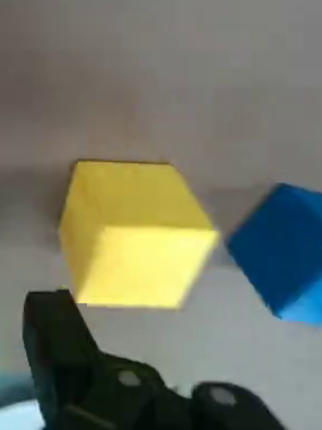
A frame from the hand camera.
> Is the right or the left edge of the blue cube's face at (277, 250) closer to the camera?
Right.
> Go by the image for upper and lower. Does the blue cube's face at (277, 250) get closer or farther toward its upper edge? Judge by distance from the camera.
Farther.
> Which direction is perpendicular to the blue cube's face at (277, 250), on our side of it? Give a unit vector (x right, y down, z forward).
[-0.79, -0.20, -0.58]
